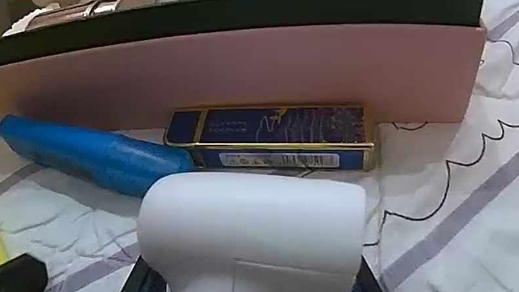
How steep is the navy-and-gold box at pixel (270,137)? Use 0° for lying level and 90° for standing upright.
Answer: 2 degrees
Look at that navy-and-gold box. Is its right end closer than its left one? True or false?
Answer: true
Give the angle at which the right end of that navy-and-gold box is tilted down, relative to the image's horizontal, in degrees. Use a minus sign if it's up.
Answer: 1
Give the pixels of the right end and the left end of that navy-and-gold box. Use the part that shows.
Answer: (375,140) and (165,136)
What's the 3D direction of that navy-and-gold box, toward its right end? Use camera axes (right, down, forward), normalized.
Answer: (0.98, 0.02, -0.18)
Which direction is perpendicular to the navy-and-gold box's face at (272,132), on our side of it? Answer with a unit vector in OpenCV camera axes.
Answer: (-0.16, -0.57, -0.80)
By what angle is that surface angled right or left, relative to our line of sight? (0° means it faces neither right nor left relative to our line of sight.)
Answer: left by 10 degrees
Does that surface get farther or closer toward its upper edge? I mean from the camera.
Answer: farther
